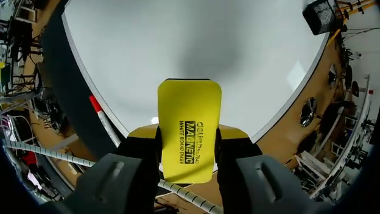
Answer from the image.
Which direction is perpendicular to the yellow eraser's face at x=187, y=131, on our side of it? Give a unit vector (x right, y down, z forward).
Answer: (0.02, 0.25, -0.97)
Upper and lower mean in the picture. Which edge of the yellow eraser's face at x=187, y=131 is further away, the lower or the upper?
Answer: lower
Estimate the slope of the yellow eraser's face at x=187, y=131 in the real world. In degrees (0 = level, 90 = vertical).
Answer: 2 degrees
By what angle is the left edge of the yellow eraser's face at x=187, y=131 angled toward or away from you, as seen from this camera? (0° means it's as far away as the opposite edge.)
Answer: 0 degrees
